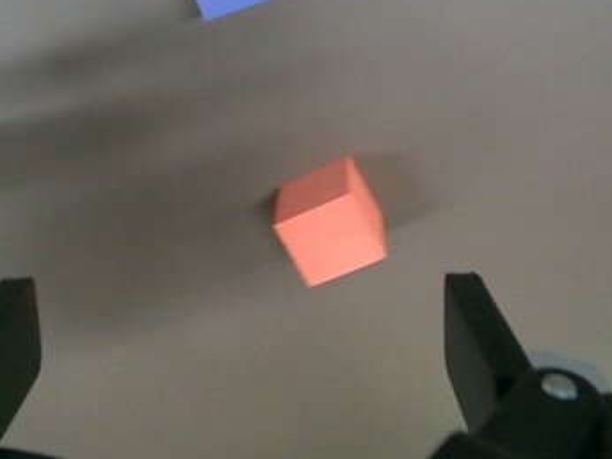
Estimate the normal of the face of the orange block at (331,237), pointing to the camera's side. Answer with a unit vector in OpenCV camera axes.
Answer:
x=-0.05, y=0.51, z=-0.86
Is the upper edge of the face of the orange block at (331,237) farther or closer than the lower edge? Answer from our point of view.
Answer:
Closer.
